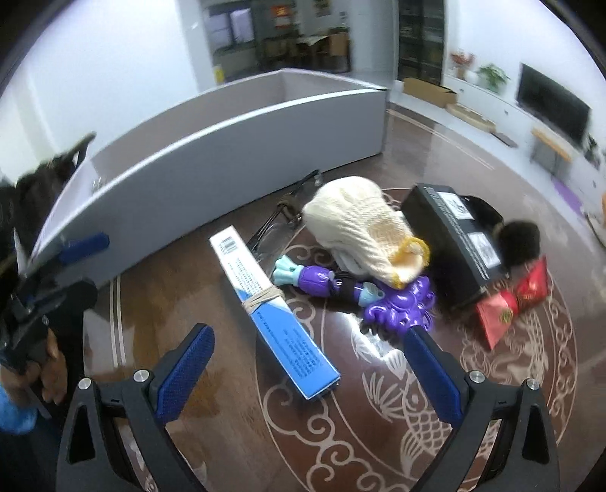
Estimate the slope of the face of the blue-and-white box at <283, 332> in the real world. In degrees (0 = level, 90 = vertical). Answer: 2°.
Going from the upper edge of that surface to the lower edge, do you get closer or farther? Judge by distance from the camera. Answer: Closer.
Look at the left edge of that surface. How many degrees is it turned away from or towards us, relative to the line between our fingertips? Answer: 3° away from us.
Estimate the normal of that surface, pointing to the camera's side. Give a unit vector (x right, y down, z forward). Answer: [-0.06, -0.63, -0.77]
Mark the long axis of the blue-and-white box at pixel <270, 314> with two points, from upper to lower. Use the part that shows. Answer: <219, 231> and <327, 392>
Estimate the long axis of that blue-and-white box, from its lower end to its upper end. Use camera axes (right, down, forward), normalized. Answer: [-0.56, -0.62, 0.55]
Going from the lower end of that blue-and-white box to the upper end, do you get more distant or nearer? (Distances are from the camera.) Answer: More distant.
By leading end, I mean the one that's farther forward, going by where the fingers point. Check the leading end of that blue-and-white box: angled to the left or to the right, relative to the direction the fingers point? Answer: To the left.
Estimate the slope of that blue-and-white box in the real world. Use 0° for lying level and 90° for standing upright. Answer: 0°.
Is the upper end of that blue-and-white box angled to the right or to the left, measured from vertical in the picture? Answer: To the left.
